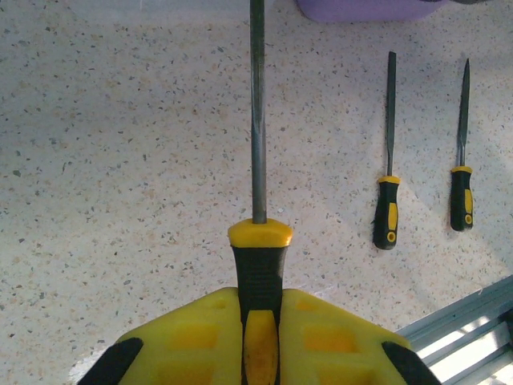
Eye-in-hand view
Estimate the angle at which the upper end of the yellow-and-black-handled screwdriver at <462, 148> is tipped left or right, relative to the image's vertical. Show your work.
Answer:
Ends: upper <465, 60>; lower <459, 231>
Result: right by 2°
